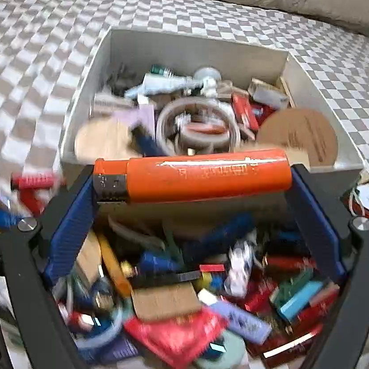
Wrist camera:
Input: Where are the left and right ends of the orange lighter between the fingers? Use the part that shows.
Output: (x=93, y=182) and (x=290, y=167)
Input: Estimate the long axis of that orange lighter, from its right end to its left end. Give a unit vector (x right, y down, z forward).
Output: x=-1.00, y=0.07, z=-0.06
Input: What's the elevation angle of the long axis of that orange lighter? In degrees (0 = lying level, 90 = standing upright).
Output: 10°
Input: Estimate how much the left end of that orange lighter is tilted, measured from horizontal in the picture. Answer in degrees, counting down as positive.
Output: 4
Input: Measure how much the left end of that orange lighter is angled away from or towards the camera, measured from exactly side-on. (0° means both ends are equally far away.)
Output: Towards by 6°
